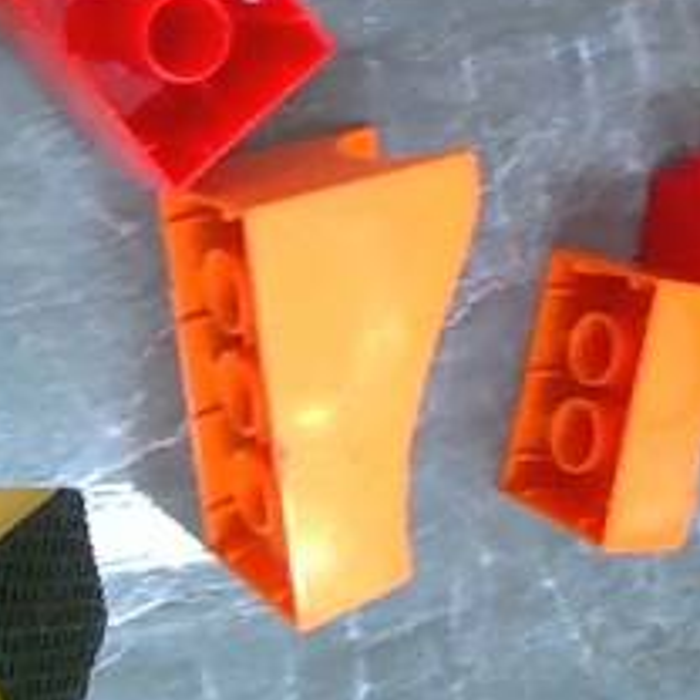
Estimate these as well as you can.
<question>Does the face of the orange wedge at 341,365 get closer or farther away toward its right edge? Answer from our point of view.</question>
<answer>Farther away.</answer>
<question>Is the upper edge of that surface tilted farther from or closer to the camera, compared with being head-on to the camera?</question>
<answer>Closer.</answer>
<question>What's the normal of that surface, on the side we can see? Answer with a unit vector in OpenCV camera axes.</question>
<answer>[0.49, 0.26, -0.83]</answer>
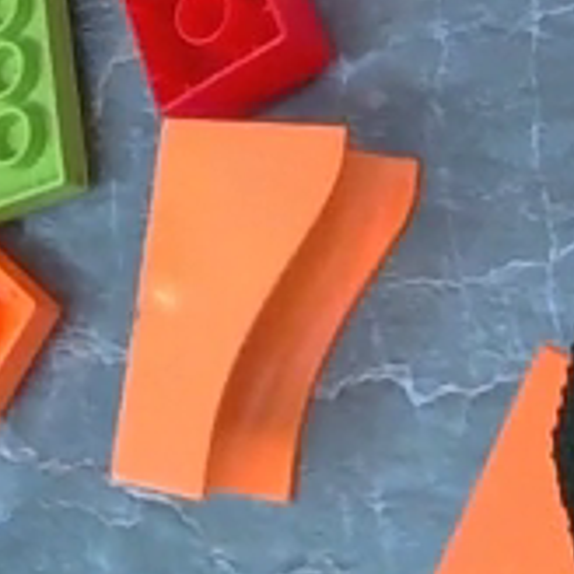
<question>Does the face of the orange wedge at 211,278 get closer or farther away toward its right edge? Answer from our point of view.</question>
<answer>Closer.</answer>
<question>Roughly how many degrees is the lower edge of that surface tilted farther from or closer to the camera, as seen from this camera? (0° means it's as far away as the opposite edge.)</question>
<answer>Closer by 8 degrees.</answer>
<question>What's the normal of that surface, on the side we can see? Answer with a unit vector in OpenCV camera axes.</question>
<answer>[-0.48, -0.11, -0.87]</answer>
